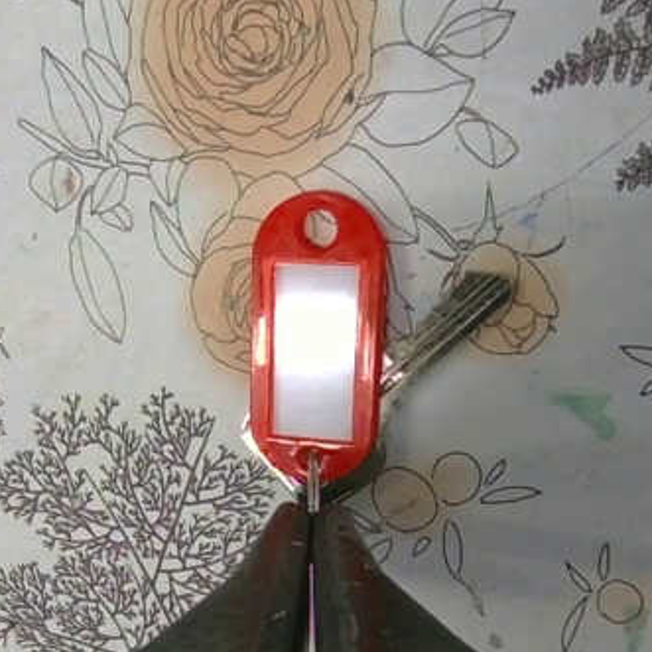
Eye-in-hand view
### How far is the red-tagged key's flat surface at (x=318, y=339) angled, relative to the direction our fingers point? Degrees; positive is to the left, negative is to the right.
12

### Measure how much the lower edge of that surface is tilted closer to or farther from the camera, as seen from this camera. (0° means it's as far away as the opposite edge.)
Farther by 8 degrees

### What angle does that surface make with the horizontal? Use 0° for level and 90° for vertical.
4 degrees

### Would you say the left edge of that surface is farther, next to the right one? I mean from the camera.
Yep

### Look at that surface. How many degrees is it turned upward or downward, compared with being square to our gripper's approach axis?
Up by 37 degrees

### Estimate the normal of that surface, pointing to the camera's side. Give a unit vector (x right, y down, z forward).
[-0.17, 0.12, -0.98]

